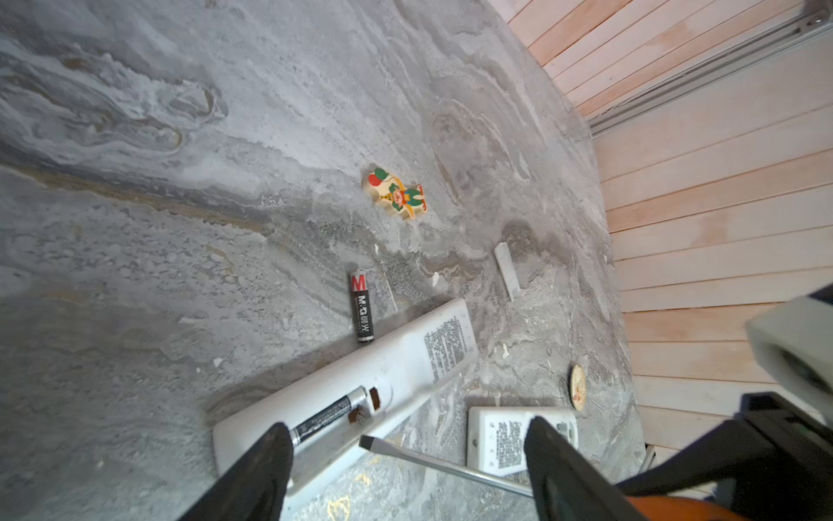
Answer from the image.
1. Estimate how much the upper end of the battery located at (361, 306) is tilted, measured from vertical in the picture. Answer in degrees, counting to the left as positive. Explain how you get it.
Ends: upper (357, 271); lower (366, 341)
Result: 8
